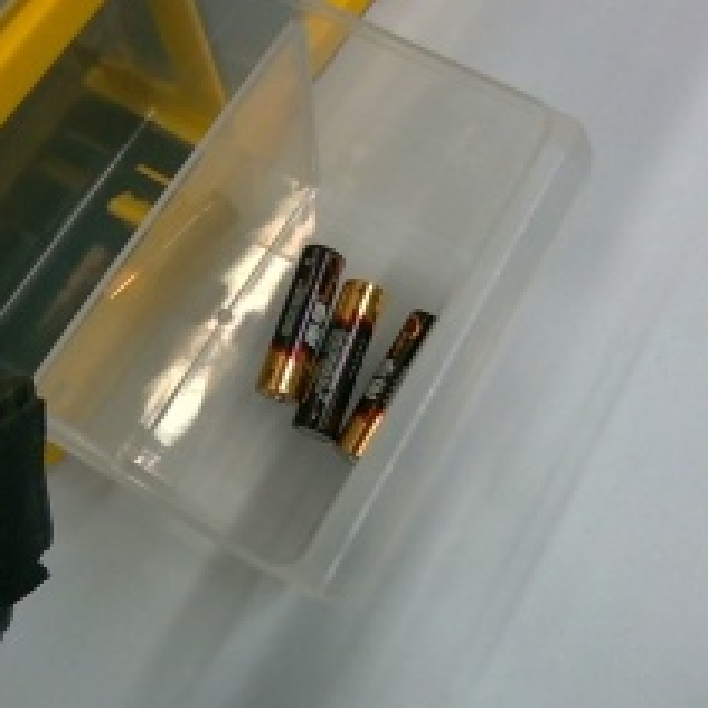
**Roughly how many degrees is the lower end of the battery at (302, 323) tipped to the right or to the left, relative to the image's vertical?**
To the left by 16°

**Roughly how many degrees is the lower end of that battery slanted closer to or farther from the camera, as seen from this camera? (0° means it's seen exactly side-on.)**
Closer to the camera by 19°

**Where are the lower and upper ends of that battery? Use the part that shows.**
(280, 400) and (325, 245)

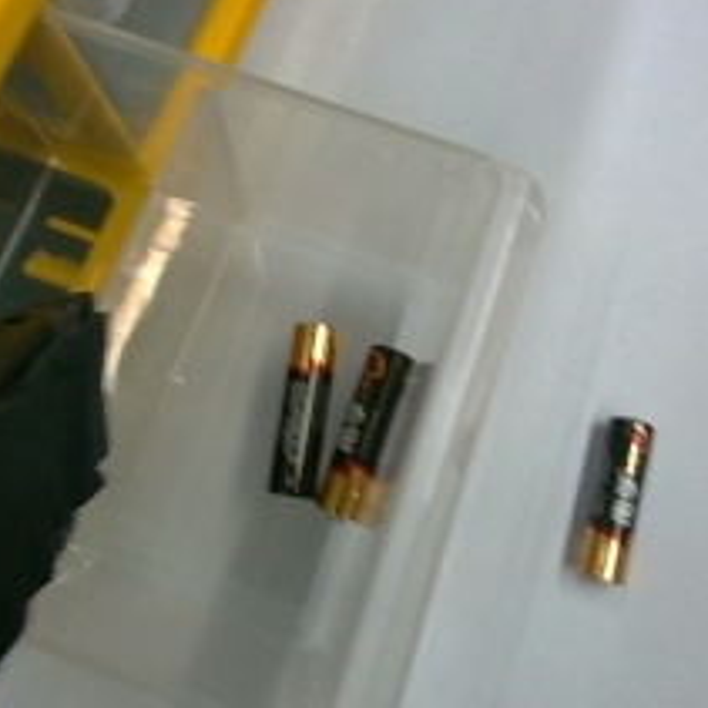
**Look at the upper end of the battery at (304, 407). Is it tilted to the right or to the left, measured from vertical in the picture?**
To the right

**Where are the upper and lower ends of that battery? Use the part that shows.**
(318, 322) and (291, 495)

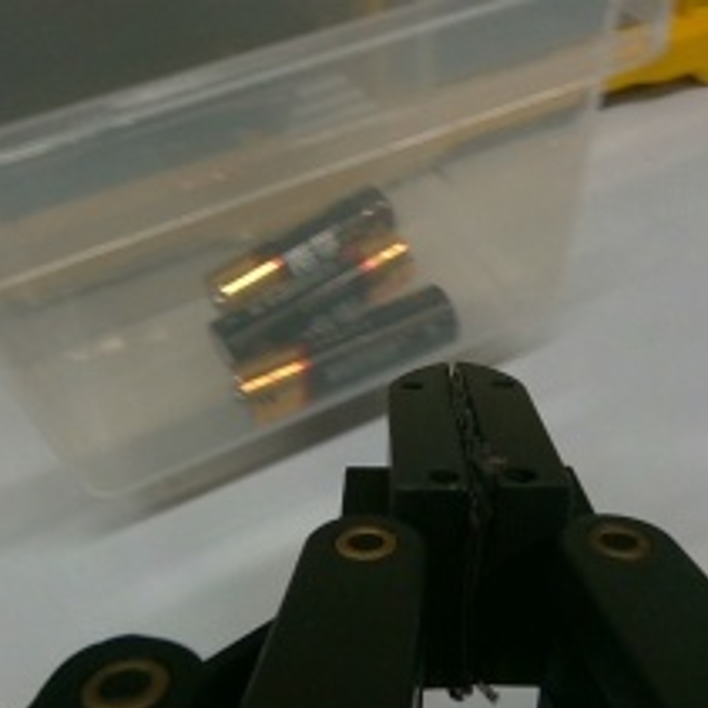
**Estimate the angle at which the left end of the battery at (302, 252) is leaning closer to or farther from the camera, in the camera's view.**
0°

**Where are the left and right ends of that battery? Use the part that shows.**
(214, 302) and (390, 201)

